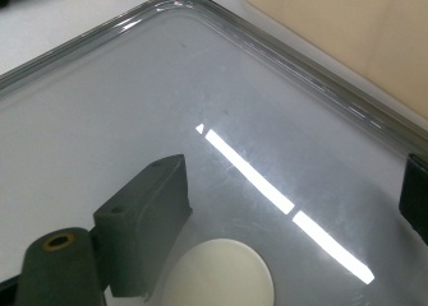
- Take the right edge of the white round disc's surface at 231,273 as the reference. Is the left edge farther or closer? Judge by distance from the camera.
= farther
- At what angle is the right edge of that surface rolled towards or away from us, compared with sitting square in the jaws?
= towards us by 2 degrees
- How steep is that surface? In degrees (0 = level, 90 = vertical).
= 1 degree
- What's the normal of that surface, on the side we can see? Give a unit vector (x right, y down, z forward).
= (-0.20, -0.48, -0.86)
